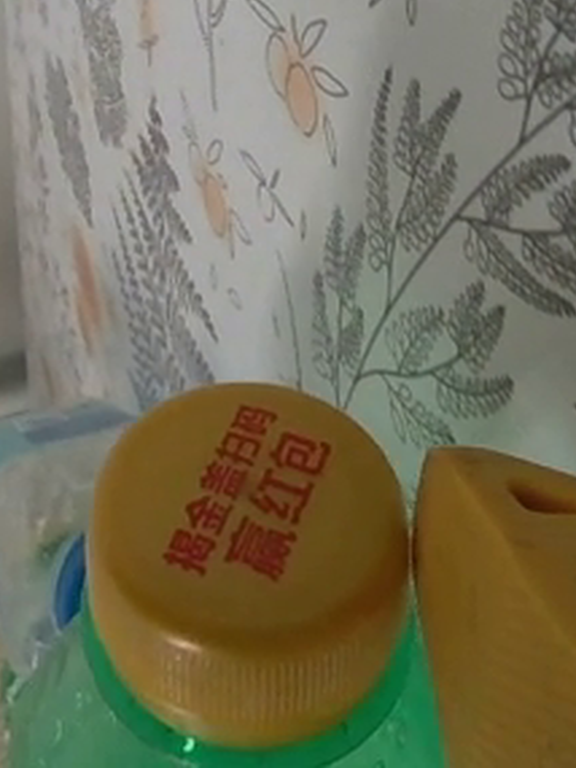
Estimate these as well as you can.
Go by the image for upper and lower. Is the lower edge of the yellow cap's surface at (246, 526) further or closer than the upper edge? closer
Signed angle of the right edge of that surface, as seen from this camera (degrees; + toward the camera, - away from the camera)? 0
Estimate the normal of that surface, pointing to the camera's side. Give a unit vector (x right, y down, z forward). [0.03, -0.56, -0.83]
